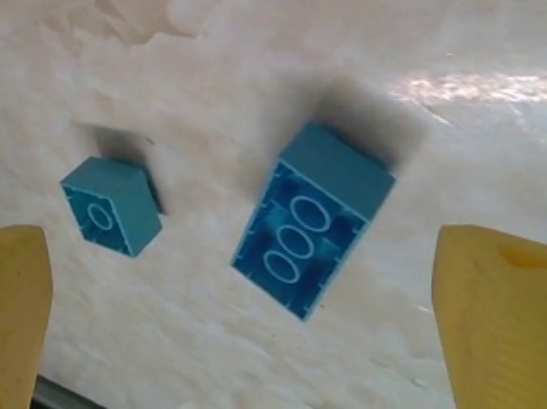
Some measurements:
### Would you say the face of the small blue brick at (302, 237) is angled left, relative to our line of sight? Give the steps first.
Normal (right, down, forward): [-0.52, 0.62, -0.59]
Result: yes

